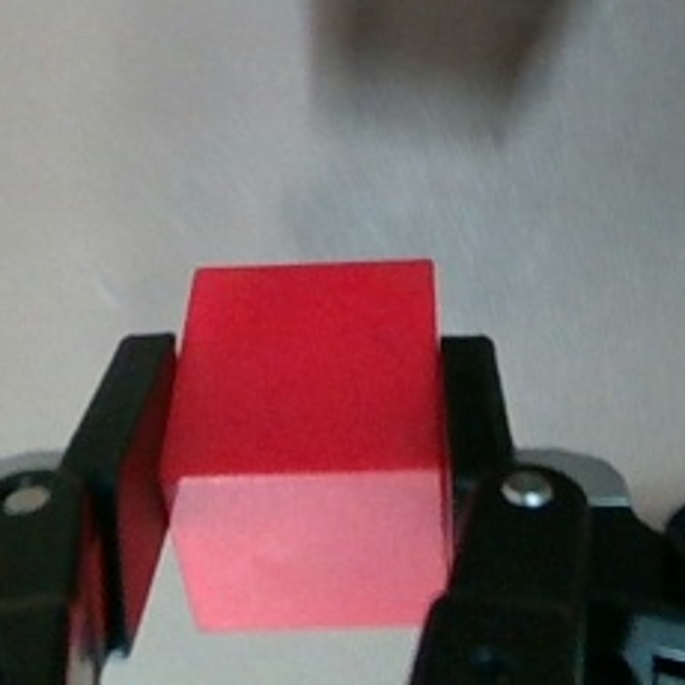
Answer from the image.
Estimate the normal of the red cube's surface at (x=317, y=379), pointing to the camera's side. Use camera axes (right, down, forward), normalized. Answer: x=-0.07, y=-0.65, z=-0.76
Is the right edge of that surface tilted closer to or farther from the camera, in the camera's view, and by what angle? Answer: 6° closer.
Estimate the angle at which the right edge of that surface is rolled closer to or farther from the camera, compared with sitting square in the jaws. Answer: 3° closer.
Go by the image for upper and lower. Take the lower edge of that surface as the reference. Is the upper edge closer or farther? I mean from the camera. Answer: Farther.
